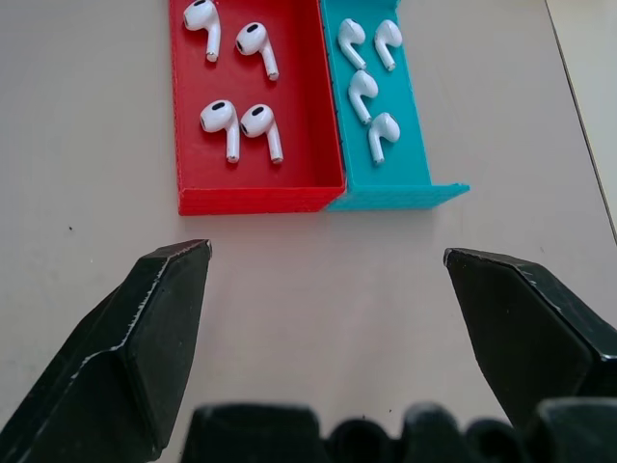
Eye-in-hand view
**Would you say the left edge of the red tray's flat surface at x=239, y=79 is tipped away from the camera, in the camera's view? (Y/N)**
N

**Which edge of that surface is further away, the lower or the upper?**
the upper edge

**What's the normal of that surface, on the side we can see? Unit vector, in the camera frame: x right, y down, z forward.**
(0.32, -0.24, -0.92)

